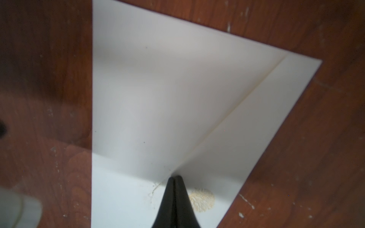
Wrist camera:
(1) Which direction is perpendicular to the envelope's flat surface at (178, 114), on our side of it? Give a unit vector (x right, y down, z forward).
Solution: (-0.08, 0.38, -0.92)
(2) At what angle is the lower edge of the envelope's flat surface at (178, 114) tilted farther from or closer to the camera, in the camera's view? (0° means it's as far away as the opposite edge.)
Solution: 23 degrees farther from the camera
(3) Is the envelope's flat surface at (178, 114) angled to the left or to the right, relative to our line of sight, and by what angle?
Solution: 7 degrees to the left
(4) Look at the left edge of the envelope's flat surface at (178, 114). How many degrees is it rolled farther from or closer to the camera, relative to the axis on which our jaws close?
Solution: 8 degrees farther from the camera
